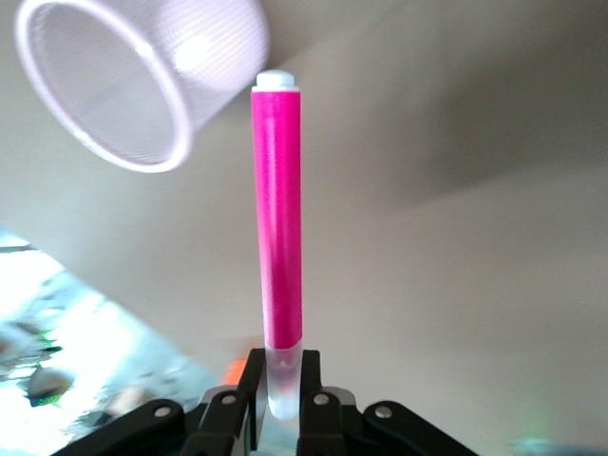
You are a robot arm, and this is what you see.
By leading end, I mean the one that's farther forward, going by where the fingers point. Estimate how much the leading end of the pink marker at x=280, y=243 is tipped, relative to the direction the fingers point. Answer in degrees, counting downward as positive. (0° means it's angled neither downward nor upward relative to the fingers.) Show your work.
Ends: lower x=285, y=419; upper x=275, y=70
Axis, upper to lower (right, down, forward): [0.00, 0.93, 0.36]
Fingers: [0.01, -0.08, 1.00]
Result: 73

